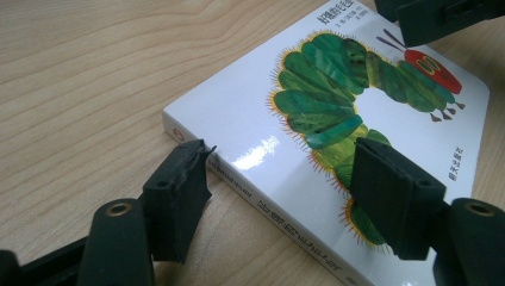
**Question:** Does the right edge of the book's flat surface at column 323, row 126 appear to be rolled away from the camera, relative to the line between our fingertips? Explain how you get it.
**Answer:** Normal (right, down, forward): [0.23, -0.50, -0.83]
Line between the fingertips: [1.00, 0.01, 0.00]
Result: Yes.

